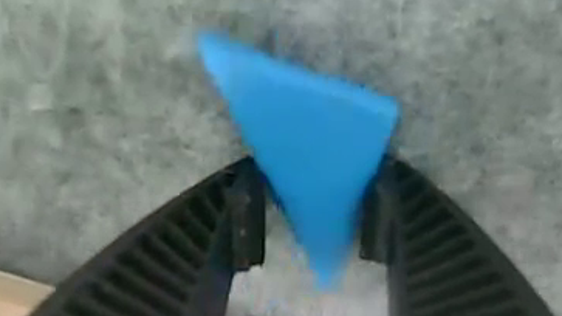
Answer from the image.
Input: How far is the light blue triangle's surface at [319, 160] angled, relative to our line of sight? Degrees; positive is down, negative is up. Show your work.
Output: Normal (right, down, forward): [-0.09, 0.50, -0.86]
Result: 30
